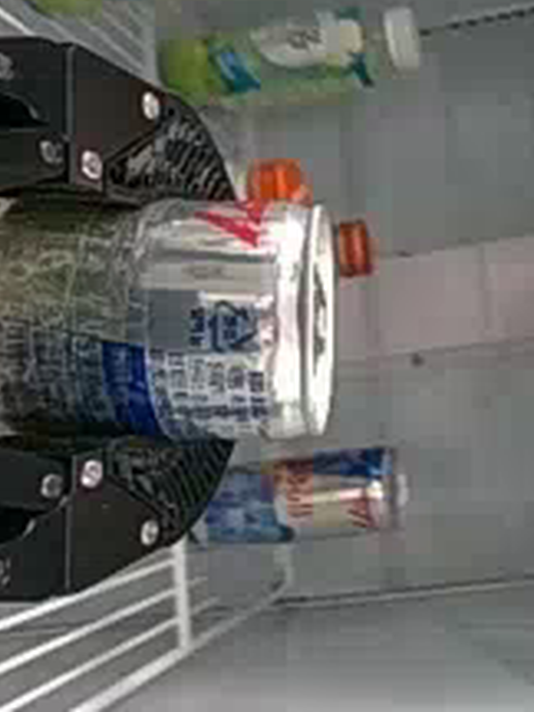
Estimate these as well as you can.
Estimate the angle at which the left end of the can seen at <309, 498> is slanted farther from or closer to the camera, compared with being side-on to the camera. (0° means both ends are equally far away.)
21 degrees farther from the camera

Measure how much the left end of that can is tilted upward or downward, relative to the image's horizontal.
7 degrees downward

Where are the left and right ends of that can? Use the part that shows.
<205, 509> and <407, 486>

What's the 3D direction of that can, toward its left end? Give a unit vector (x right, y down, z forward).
[-0.91, 0.13, 0.39]

